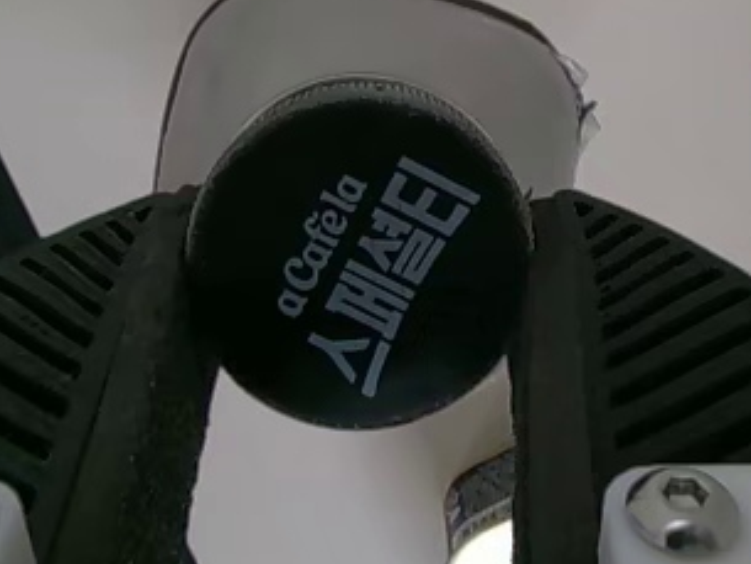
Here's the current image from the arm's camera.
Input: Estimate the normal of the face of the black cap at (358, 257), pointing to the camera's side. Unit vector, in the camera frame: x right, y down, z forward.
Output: (-0.04, 0.39, -0.92)
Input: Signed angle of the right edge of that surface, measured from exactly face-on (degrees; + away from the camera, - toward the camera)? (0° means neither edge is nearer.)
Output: -4
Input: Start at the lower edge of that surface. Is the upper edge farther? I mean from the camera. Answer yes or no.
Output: no
